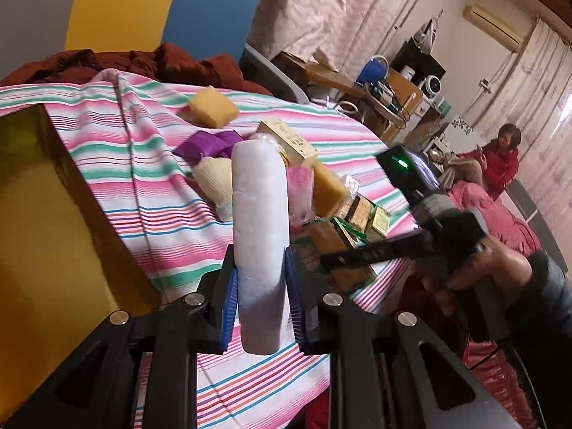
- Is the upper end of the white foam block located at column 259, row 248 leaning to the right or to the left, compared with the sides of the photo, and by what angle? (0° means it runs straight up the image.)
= left by 2°
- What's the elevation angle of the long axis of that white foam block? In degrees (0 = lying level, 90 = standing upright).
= 37°
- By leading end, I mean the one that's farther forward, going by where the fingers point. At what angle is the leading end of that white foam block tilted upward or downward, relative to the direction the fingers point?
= up by 69°
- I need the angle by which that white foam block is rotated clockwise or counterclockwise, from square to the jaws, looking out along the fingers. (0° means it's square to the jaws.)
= CCW by 2°
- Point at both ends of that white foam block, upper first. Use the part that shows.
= column 257, row 139 and column 263, row 355
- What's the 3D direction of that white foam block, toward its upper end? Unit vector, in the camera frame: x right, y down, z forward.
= [-0.03, -1.00, -0.02]
